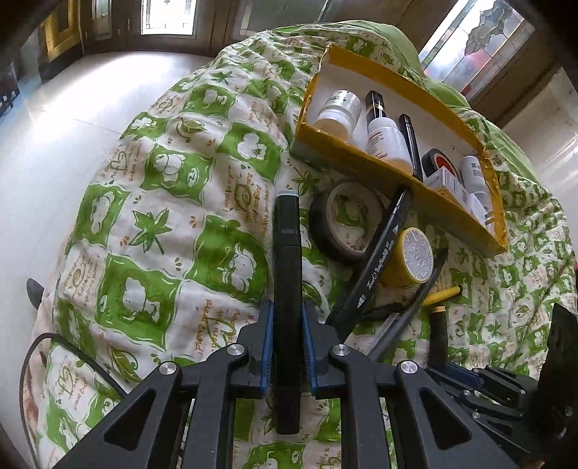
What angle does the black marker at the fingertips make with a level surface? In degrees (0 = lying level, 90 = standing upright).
1°.

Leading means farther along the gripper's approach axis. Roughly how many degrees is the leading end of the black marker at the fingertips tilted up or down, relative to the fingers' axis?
Up by 58°.

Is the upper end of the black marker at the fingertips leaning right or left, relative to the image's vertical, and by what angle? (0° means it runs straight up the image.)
0°.

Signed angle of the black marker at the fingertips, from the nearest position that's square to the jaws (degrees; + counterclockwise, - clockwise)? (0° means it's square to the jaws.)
0

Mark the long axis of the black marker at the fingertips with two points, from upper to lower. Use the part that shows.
[286, 191] and [287, 434]

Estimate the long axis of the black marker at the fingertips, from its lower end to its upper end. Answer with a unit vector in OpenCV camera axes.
x=-0.01, y=-0.93, z=0.36

